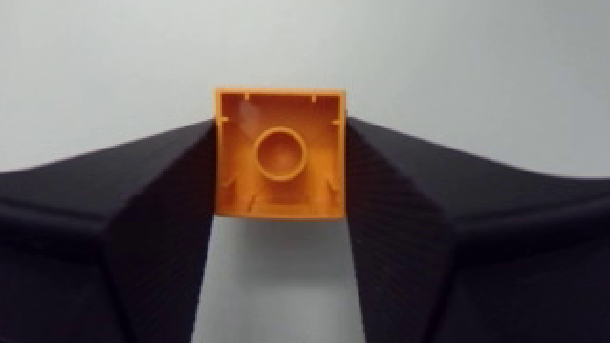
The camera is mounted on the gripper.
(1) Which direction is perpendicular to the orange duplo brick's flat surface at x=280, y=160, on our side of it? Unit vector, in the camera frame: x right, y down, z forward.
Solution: [0.07, 0.14, -0.99]
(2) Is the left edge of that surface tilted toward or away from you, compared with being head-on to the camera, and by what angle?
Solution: 1 deg toward me.
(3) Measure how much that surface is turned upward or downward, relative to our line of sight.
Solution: 7 deg downward.
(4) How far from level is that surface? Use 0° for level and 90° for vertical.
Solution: 2 deg.
